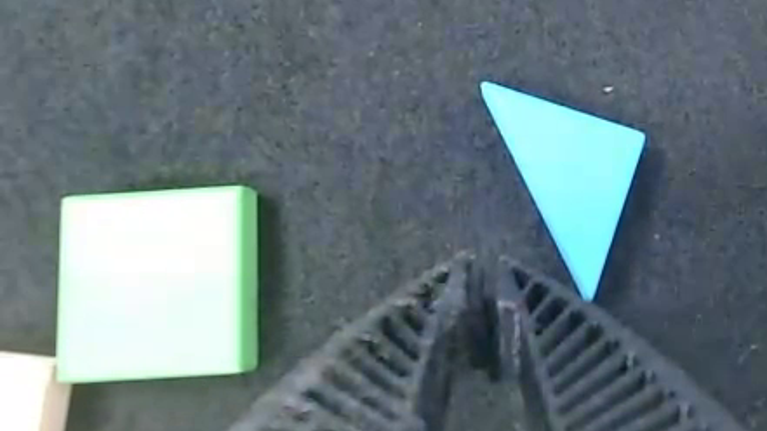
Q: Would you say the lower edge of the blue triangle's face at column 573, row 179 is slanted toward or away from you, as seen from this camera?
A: Toward me
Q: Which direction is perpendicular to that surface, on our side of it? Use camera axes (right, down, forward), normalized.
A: (-0.23, -0.13, -0.96)
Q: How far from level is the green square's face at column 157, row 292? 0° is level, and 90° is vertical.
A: 0°
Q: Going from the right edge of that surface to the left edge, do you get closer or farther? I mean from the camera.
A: Farther
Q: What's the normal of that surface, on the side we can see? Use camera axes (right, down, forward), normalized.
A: (-0.22, -0.10, -0.97)
